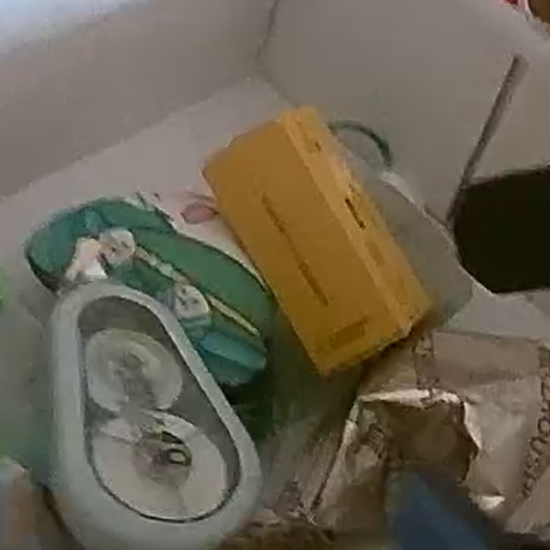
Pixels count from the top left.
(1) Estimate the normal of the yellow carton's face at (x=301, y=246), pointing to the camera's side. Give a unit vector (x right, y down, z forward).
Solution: (-0.37, 0.20, -0.91)
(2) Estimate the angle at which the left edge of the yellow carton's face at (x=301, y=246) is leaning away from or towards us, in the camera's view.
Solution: away from us by 21 degrees
